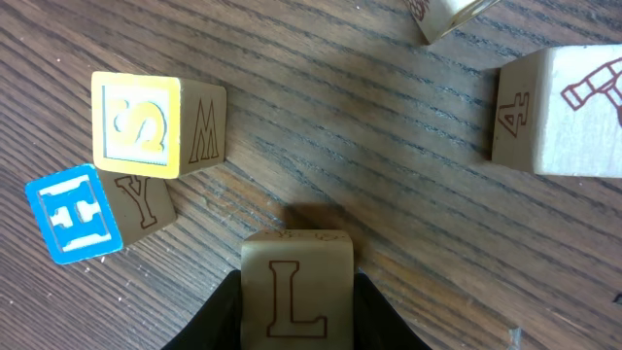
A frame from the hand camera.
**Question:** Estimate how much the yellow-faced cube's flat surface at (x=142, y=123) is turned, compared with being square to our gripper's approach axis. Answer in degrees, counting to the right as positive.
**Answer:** -10

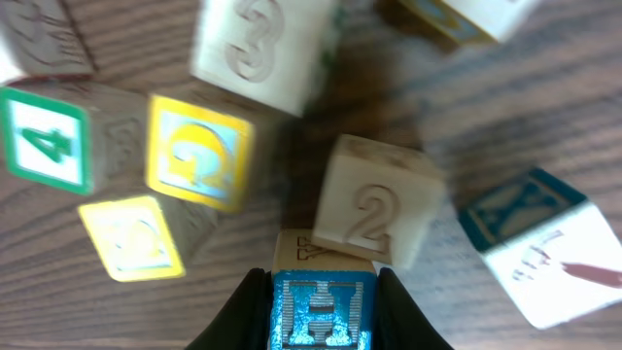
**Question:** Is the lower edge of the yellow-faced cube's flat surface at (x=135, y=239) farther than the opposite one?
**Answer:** Yep.

